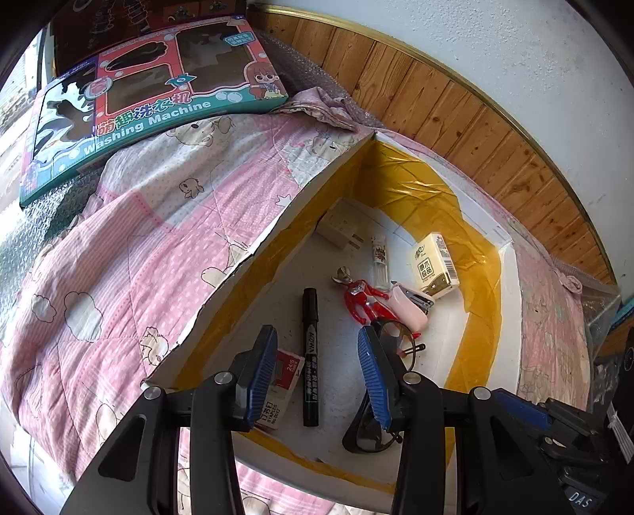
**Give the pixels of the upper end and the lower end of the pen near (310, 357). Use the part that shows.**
(310, 288) and (311, 426)

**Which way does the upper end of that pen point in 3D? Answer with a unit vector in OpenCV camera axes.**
[-0.02, -0.85, 0.53]

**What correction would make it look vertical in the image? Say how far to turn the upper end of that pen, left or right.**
turn it 1 degree right

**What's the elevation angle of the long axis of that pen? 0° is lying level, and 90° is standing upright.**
0 degrees

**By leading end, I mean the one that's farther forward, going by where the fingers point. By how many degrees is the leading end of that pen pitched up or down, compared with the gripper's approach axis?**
45 degrees up

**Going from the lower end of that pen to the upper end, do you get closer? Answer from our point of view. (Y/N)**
N

